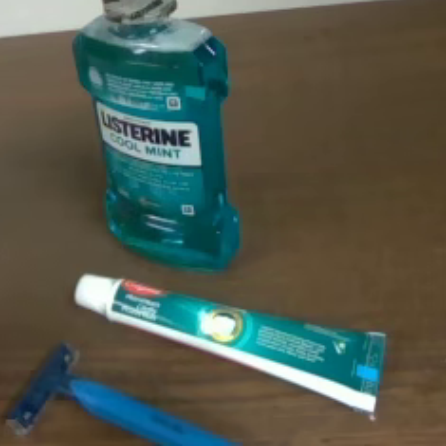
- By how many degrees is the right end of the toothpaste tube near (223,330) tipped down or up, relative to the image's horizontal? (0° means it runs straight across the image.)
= 16 deg down.
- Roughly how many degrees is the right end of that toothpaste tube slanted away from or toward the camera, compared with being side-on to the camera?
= 13 deg toward the camera.
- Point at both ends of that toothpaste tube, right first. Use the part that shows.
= (381,376) and (76,287)
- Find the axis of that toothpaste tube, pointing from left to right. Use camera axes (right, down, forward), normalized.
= x=0.95, y=0.20, z=-0.25
